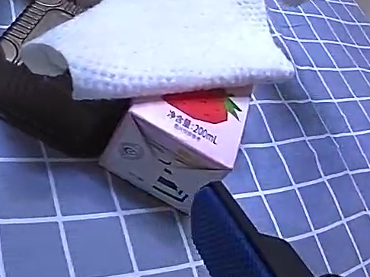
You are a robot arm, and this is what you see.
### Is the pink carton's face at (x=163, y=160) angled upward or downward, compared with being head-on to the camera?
Down.

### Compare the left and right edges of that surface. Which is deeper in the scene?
Left.

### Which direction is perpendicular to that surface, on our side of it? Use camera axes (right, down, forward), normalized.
[-0.25, 0.66, -0.71]

